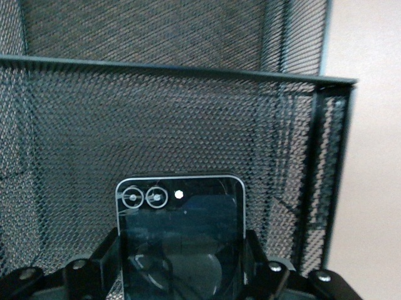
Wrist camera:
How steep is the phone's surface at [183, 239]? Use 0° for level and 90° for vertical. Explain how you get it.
Normal (right, down, forward): (0.04, 0.13, -0.99)
Up: (0.09, 0.17, -0.98)
Result: 3 degrees
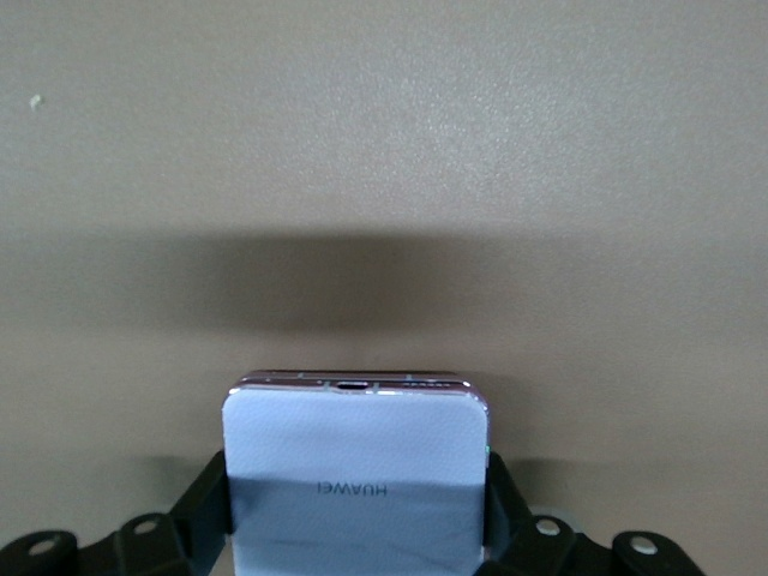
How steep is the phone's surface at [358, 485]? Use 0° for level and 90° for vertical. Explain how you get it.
Normal (right, down, forward): (-0.06, 0.16, -0.99)
Up: (-0.03, 0.18, -0.98)
Result: 2 degrees
